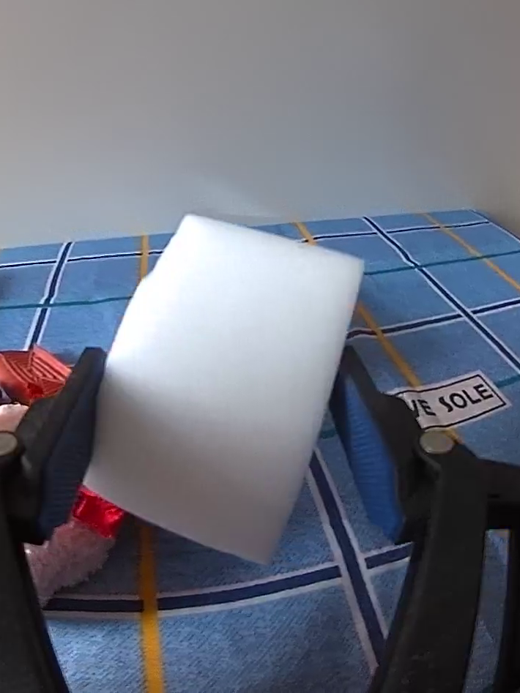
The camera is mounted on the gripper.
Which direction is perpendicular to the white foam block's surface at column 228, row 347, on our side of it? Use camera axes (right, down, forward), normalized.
x=-0.01, y=-0.41, z=-0.91
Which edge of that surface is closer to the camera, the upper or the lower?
lower
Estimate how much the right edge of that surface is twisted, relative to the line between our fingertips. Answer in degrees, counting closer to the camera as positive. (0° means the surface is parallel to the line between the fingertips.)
6
